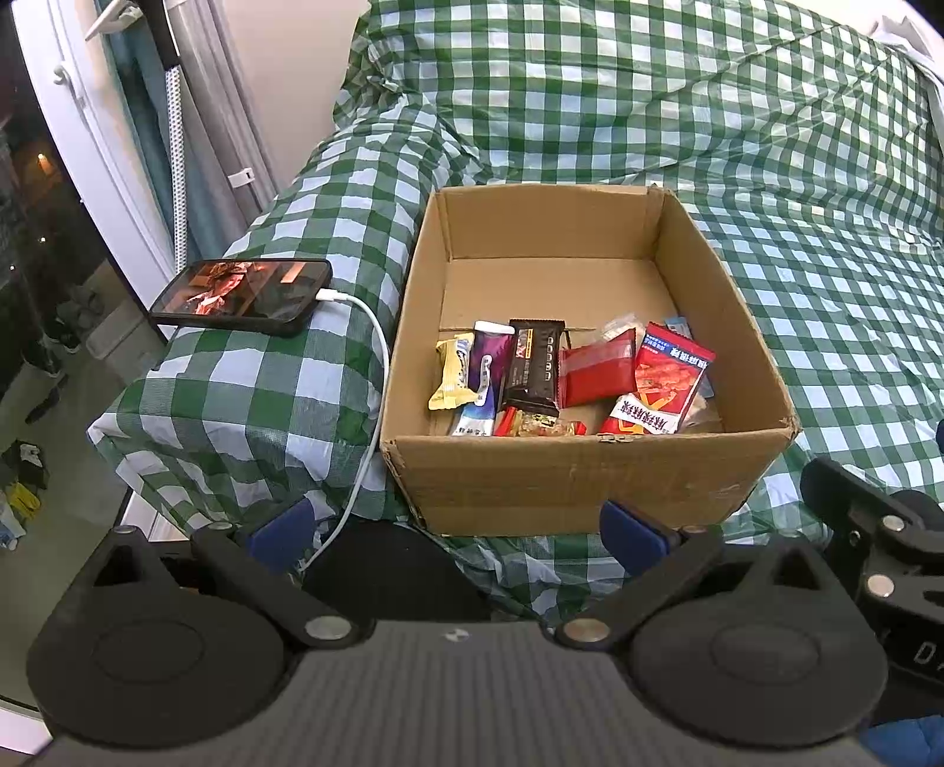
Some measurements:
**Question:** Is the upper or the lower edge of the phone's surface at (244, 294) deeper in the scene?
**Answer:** upper

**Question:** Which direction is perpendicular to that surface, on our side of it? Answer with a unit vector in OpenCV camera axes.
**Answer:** (-0.01, -0.63, -0.77)

